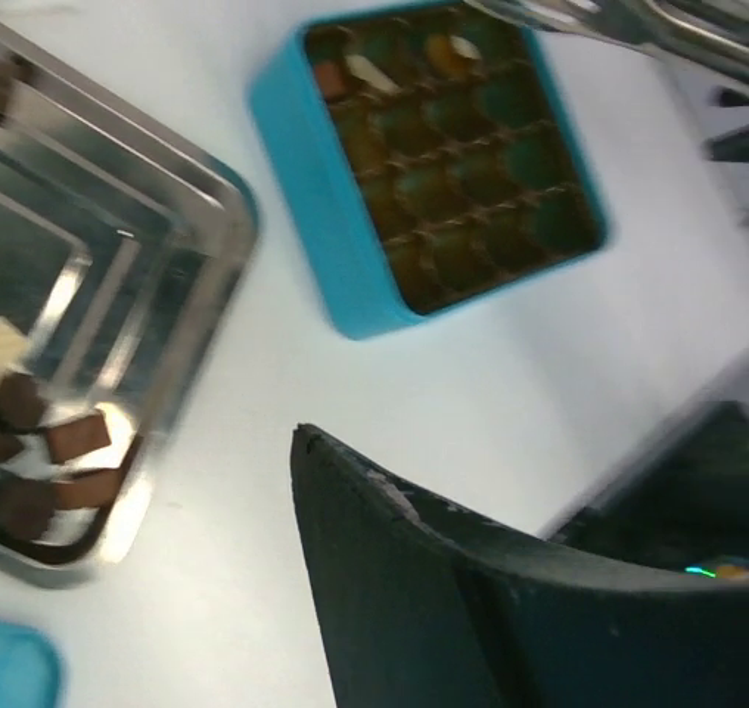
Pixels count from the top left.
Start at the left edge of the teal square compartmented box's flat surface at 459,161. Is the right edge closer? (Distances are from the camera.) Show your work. Normal (right, down, forward): (0.57, -0.15, -0.81)
Result: No.
